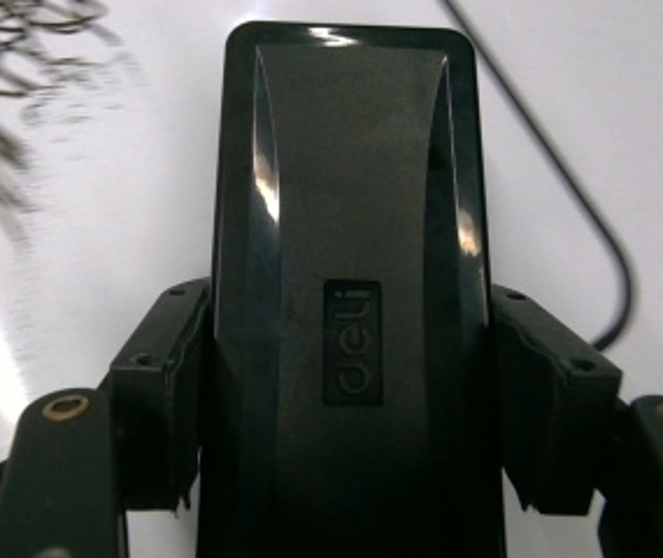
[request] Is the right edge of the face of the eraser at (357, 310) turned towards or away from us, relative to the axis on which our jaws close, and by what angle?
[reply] 0 degrees
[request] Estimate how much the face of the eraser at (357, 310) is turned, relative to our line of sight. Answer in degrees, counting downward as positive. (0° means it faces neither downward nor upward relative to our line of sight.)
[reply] -8
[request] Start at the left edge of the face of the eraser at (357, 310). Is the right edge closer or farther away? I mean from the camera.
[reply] Farther away
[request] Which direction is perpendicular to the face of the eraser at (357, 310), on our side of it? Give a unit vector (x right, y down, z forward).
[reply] [0.09, -0.20, -0.98]
